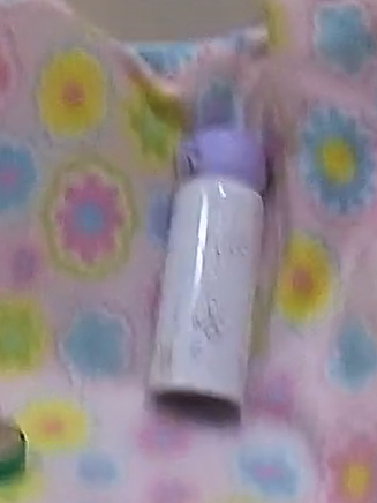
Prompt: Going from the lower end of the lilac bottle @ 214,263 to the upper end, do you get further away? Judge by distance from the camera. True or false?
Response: True.

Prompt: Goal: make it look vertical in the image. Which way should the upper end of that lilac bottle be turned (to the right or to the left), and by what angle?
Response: Turn it 8° to the left.

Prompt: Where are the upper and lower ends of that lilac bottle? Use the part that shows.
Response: 233,126 and 193,401

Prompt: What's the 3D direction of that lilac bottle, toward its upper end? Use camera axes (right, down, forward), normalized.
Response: [0.15, -0.90, 0.41]

